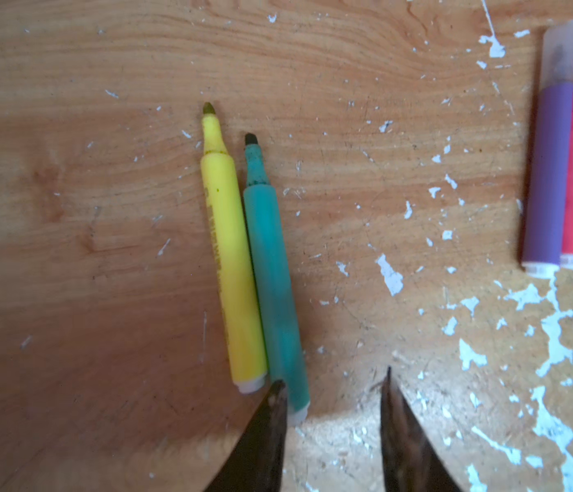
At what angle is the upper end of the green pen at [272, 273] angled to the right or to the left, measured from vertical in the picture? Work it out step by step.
Ends: upper [250, 133]; lower [297, 424]
Result: left by 9°

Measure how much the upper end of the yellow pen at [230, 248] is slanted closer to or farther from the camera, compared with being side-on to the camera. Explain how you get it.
Ends: upper [210, 102]; lower [251, 392]
Axis, lower to upper (right, down, forward): x=-0.17, y=-0.98, z=0.08
Result: farther by 7°

